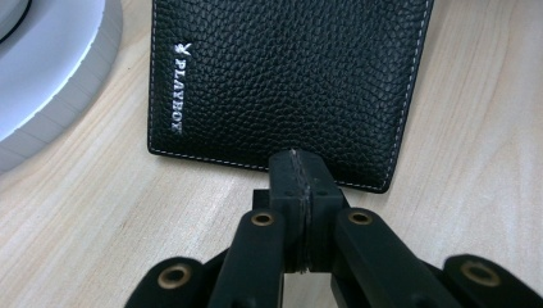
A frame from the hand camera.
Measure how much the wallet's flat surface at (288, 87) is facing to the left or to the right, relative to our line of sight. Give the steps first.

Normal (right, down, forward): x=-0.08, y=0.15, z=-0.98
Result: Left by 1°.

